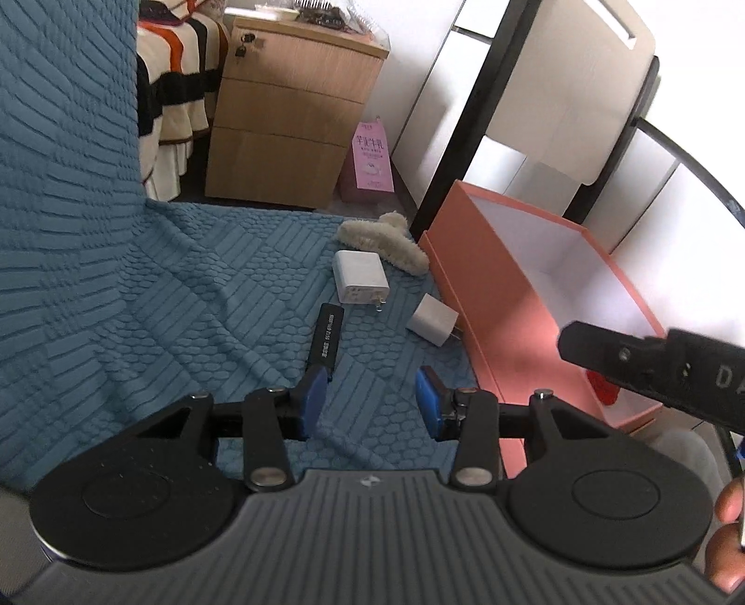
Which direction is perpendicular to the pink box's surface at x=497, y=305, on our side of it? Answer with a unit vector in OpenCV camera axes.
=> x=-0.91, y=-0.11, z=-0.39
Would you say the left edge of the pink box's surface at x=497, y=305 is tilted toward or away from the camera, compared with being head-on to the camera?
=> Away
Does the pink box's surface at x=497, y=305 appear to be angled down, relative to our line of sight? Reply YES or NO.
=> NO
